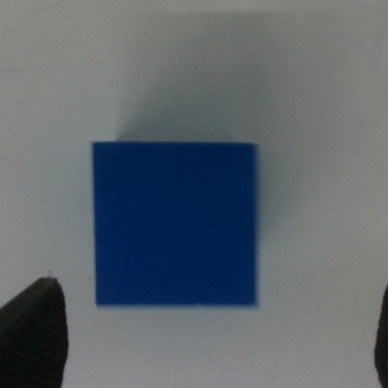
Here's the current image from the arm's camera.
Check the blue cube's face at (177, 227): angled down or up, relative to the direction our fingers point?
Up.
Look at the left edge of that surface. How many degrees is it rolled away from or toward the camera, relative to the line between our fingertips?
0°.
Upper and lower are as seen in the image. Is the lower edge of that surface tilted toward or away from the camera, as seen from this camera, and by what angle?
6° away.
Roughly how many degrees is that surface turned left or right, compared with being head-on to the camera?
2° left.
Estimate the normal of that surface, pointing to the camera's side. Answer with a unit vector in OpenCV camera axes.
[-0.01, 0.04, -1.00]
